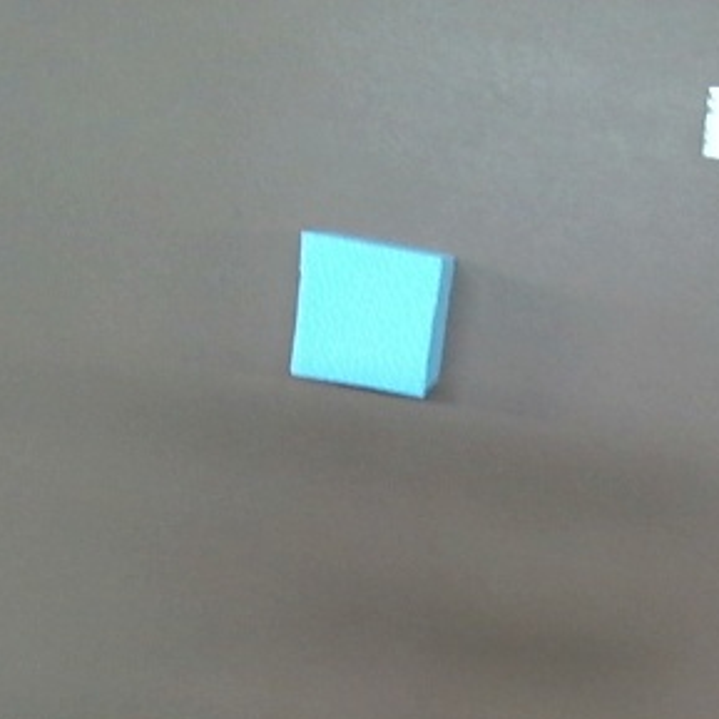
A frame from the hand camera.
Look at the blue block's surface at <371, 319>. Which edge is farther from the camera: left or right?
The left edge.

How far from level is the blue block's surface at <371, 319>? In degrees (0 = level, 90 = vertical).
0 degrees.

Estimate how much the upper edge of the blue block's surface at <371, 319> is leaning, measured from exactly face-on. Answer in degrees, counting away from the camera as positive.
-5

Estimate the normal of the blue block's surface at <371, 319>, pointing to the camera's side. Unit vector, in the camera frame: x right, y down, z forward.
[-0.17, 0.12, -0.98]

